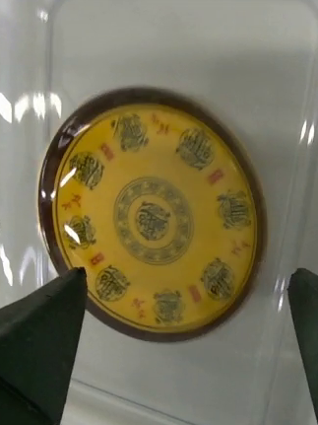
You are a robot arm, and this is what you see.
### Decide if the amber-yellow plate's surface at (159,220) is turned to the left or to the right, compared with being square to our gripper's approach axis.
Left.

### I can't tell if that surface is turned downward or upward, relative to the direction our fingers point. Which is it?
Up.

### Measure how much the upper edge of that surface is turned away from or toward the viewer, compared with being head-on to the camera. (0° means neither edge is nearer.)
Toward by 11 deg.

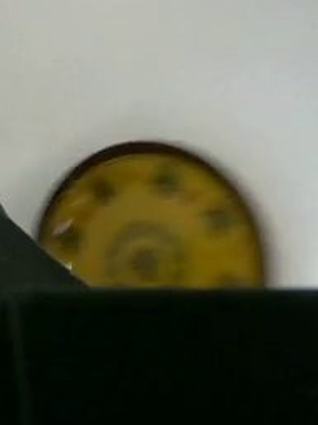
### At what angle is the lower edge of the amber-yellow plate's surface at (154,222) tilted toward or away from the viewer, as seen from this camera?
Toward by 8 deg.

